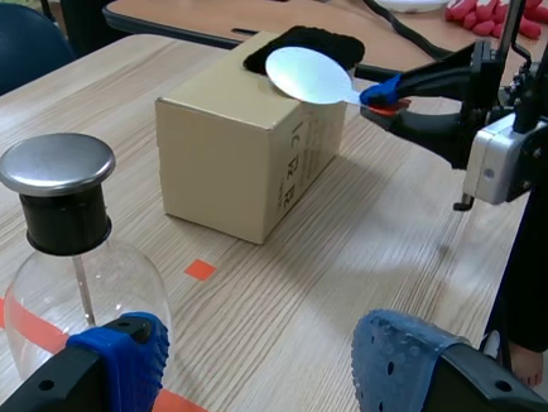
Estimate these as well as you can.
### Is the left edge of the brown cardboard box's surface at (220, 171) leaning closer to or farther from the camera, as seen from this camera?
farther from the camera

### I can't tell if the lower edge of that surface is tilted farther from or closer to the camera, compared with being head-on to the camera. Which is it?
farther from the camera

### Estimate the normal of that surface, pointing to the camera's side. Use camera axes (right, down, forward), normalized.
x=-0.41, y=0.48, z=-0.77

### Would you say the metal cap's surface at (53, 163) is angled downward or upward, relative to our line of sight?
upward

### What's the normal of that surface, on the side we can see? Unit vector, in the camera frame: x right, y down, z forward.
x=0.13, y=-0.81, z=-0.57

